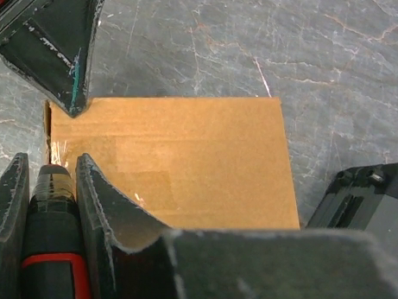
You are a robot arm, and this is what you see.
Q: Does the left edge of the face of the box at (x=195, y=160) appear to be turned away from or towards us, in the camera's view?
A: towards us
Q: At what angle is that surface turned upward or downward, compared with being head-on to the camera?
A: 5 deg upward
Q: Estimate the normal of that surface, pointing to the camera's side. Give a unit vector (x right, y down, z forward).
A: x=0.40, y=-0.11, z=-0.91
